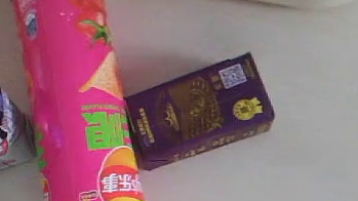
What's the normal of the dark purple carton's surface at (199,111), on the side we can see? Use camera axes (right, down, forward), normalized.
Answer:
[-0.07, -0.37, -0.93]
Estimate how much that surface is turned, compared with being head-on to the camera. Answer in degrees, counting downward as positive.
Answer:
-20
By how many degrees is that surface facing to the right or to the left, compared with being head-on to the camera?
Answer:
Left by 2 degrees
